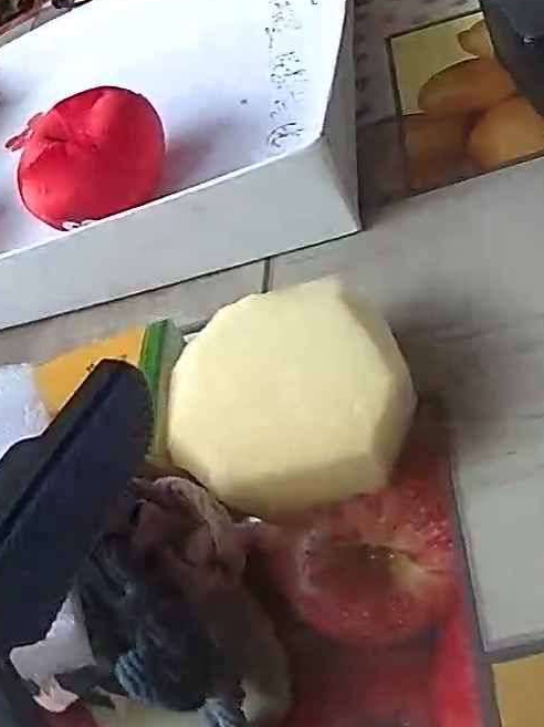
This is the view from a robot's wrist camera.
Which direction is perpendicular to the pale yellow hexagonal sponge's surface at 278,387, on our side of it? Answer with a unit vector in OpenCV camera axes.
x=-0.40, y=-0.51, z=-0.76

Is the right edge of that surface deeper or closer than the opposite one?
Closer.

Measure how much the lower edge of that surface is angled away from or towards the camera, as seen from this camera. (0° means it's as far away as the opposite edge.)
Towards the camera by 32°.

